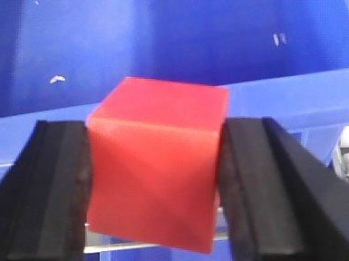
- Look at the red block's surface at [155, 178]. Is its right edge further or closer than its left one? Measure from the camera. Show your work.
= Normal (right, down, forward): x=-0.14, y=0.48, z=-0.87
Result: closer
